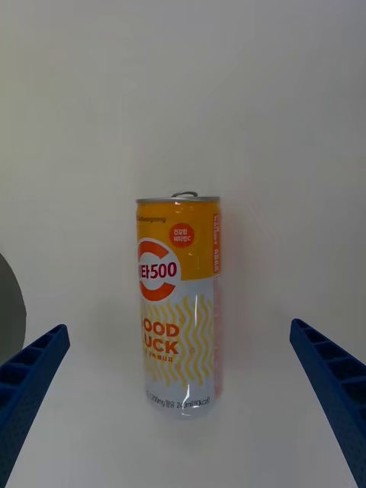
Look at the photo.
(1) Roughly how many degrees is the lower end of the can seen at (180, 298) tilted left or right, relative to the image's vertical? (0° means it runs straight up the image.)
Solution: 3 degrees right.
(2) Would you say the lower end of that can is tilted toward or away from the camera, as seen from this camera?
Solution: Away.
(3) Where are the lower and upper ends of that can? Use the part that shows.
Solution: (185, 416) and (175, 192)
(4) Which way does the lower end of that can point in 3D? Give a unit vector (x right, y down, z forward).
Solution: x=0.04, y=0.99, z=0.13
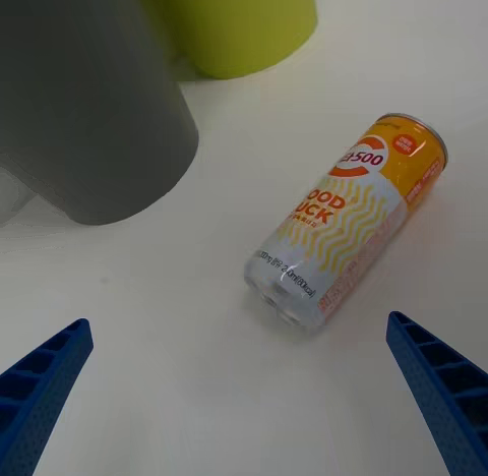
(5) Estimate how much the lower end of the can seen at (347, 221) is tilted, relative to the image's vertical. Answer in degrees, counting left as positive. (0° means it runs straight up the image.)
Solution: 39
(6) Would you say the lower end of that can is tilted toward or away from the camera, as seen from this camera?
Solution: Toward.
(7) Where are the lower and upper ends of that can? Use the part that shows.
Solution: (275, 311) and (425, 124)
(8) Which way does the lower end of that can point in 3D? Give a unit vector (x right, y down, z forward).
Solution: x=-0.65, y=0.73, z=-0.23
